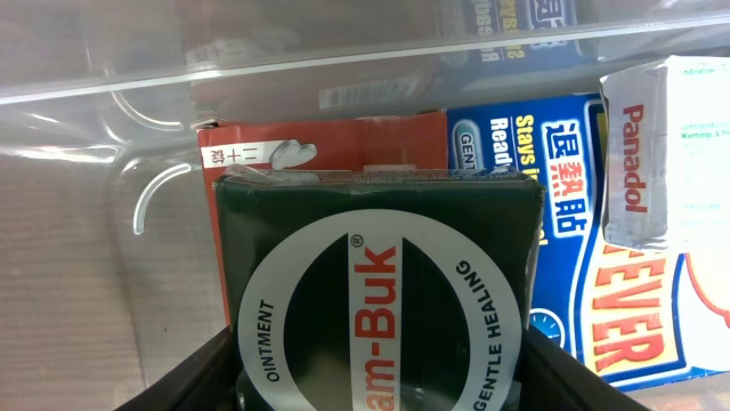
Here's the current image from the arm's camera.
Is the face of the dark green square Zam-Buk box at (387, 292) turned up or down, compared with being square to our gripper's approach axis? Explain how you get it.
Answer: Normal (right, down, forward): (-0.05, 0.18, -0.98)
Fingers: (0.01, -0.44, 0.90)
Result: up
